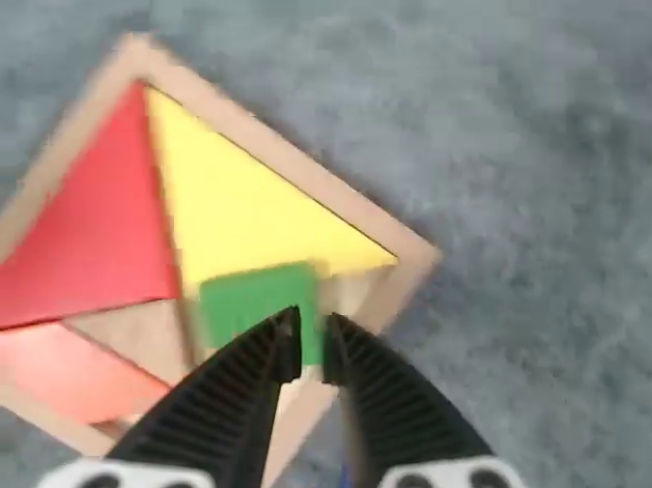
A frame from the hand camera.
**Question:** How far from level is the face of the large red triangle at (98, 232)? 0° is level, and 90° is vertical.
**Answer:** 1°

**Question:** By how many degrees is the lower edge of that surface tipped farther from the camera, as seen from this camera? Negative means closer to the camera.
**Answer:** 3

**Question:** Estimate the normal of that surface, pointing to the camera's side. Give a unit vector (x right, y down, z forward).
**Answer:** (0.02, 0.07, -1.00)

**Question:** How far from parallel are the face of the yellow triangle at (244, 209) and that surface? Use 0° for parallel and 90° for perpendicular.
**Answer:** 2°

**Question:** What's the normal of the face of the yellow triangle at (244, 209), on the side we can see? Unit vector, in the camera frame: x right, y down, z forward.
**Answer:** (0.06, 0.08, -1.00)

